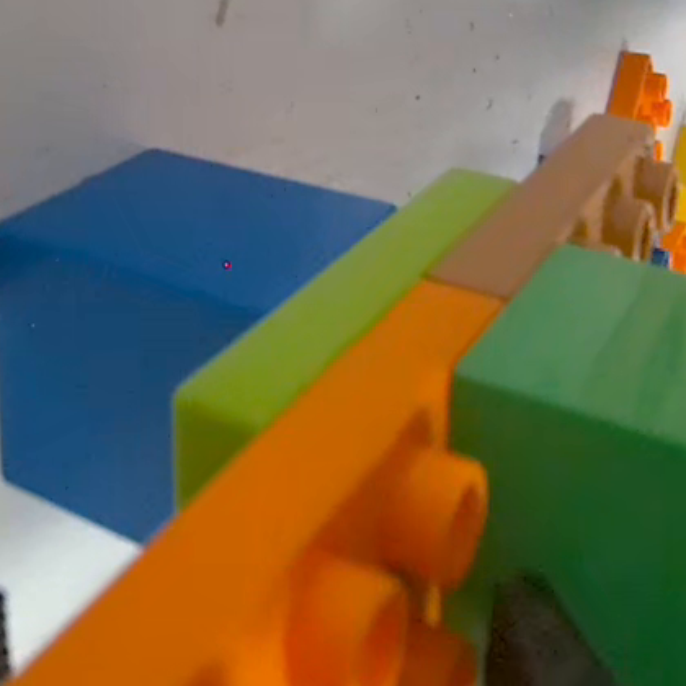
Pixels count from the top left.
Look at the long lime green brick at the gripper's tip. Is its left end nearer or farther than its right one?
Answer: Nearer
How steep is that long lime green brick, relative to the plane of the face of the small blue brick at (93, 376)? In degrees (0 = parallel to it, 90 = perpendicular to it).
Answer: 75°
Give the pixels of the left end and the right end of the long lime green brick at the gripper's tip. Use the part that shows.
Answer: (152, 470) and (498, 168)
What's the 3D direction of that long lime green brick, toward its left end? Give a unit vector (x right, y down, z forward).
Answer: x=-0.53, y=0.44, z=-0.73
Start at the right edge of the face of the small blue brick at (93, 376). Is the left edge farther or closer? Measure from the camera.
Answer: Farther
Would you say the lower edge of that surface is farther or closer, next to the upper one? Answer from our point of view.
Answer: Farther
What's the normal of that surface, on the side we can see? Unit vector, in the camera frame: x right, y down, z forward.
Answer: x=-0.30, y=0.48, z=-0.83
